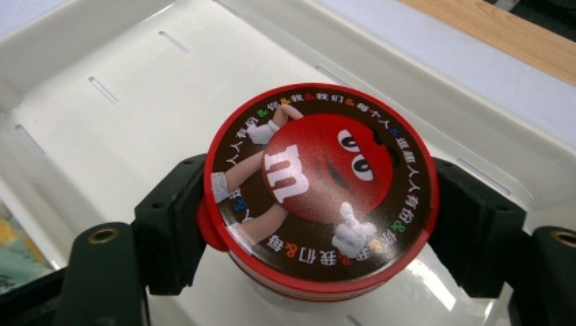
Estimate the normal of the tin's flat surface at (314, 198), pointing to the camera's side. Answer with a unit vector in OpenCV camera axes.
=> x=0.02, y=-0.46, z=-0.89
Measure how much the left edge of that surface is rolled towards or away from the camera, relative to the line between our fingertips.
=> towards by 1 degree
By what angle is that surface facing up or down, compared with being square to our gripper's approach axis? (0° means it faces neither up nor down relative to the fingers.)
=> up by 44 degrees
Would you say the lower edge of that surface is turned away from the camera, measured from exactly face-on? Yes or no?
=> no
